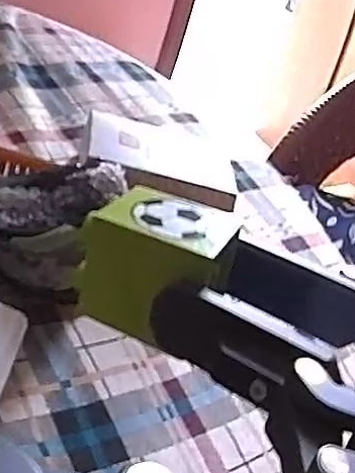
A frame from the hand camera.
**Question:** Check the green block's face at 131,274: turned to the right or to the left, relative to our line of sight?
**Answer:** To the left.

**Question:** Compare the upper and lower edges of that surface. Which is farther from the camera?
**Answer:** The lower edge.

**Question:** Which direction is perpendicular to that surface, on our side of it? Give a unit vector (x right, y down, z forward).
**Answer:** x=-0.30, y=0.32, z=-0.90

